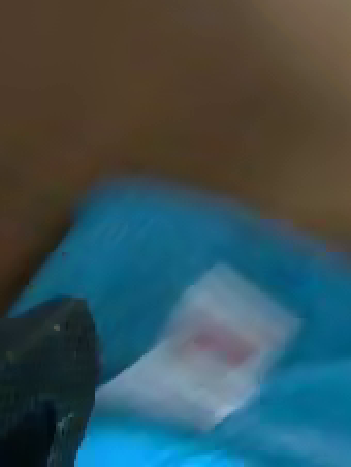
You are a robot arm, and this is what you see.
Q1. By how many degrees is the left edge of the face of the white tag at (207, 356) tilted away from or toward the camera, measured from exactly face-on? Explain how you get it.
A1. Normal (right, down, forward): x=0.51, y=0.05, z=-0.86
Result: Toward the camera by 34 degrees.

